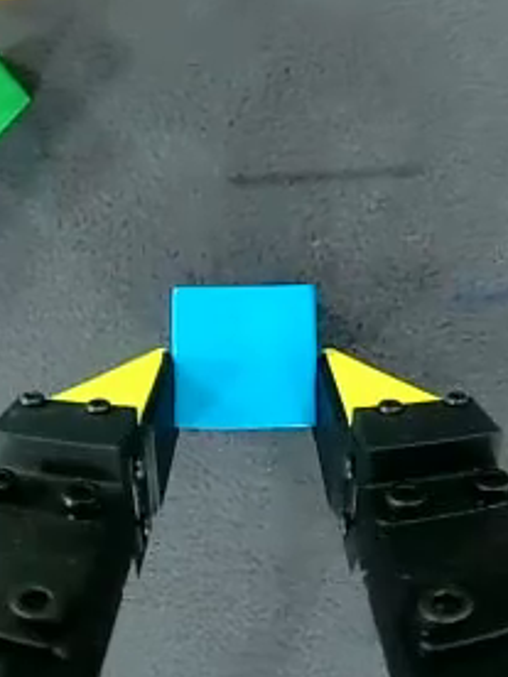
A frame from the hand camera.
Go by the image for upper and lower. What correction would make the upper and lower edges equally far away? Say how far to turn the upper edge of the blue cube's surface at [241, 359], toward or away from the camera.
turn it away from the camera by 3 deg

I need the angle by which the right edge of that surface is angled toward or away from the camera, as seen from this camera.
toward by 4 deg

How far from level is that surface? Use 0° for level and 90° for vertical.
3 deg

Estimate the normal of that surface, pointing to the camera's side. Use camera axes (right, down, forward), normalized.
x=-0.04, y=0.01, z=-1.00

